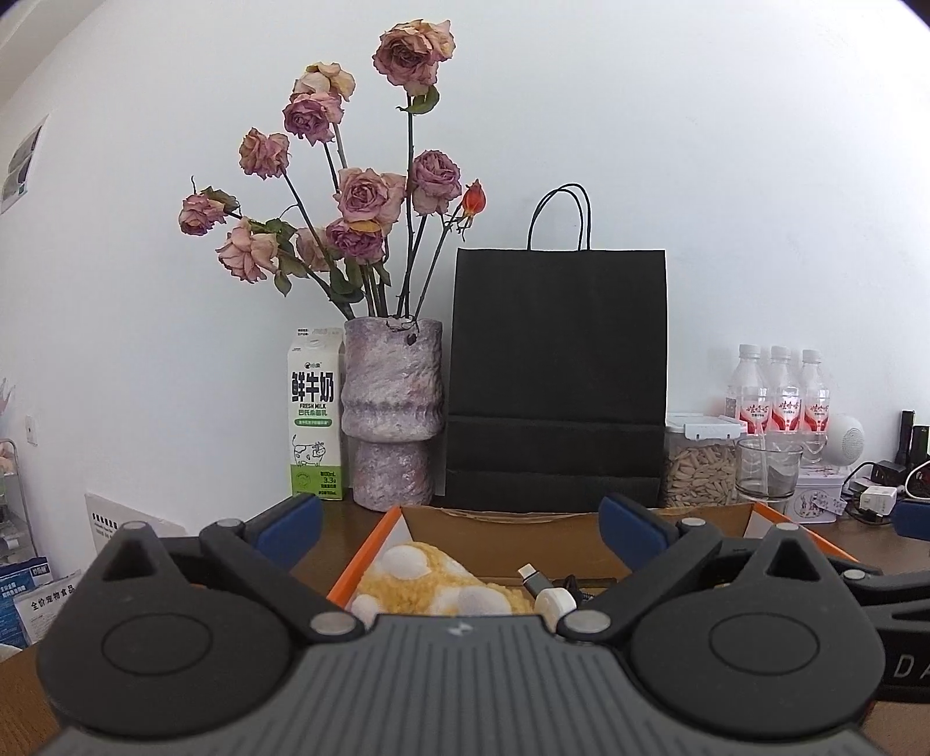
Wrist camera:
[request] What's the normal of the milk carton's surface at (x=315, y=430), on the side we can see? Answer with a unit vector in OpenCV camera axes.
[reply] [0.08, 0.02, -1.00]
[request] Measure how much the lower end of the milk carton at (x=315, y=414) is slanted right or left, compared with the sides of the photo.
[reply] 0 degrees
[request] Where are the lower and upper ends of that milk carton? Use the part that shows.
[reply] (x=318, y=499) and (x=317, y=328)
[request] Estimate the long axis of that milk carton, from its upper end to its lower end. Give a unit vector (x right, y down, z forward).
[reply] [-0.02, 1.00, 0.02]
